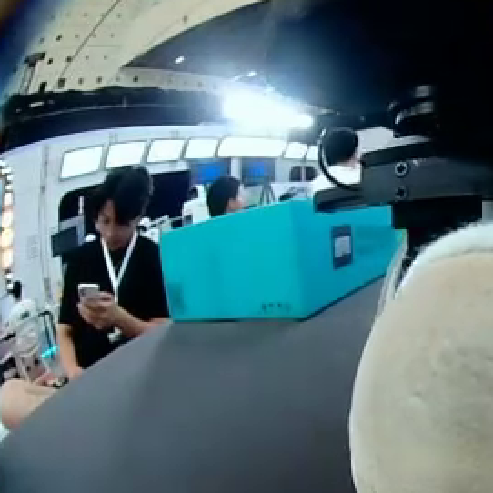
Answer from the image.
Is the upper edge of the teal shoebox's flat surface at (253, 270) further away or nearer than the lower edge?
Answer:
nearer
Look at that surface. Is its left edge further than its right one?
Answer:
yep
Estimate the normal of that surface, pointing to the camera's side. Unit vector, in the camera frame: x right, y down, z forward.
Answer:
[-0.68, 0.17, -0.71]
